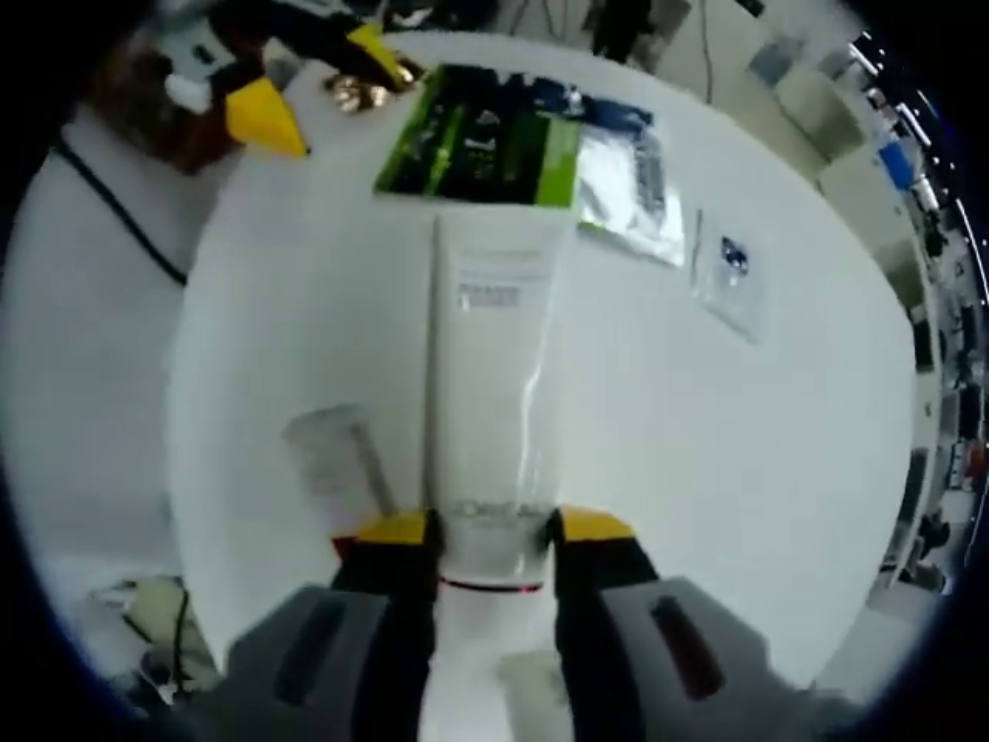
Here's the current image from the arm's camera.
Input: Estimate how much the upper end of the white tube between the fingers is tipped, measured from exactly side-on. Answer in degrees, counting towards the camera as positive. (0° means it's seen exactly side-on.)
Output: -10
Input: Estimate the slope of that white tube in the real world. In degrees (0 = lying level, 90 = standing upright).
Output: 8°
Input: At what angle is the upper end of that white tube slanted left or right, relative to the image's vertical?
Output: 1° left
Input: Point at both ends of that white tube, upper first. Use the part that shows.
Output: column 491, row 206 and column 498, row 583
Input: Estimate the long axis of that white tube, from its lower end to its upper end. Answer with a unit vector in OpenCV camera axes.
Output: [-0.02, -0.98, 0.19]
